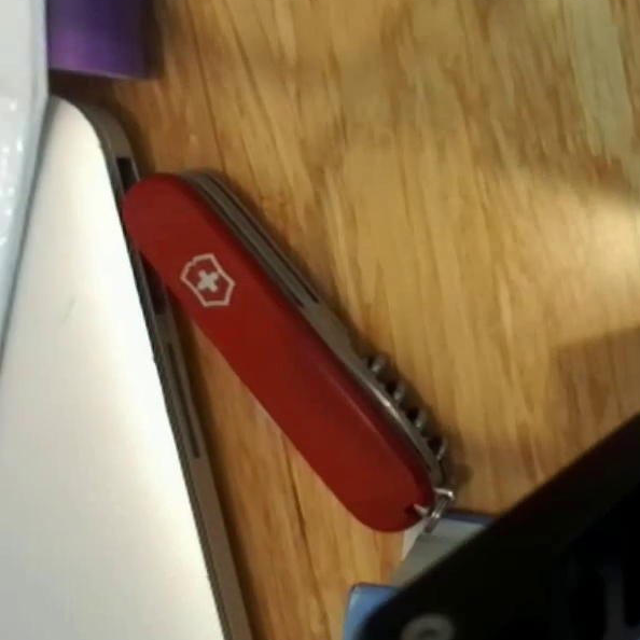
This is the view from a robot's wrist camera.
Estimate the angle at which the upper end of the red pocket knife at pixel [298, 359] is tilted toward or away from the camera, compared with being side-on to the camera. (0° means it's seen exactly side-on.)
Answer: away from the camera by 5°
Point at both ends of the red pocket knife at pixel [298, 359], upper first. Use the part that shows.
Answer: [142, 180] and [437, 519]
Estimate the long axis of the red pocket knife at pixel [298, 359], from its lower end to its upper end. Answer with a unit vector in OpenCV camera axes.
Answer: (-0.61, -0.79, 0.10)
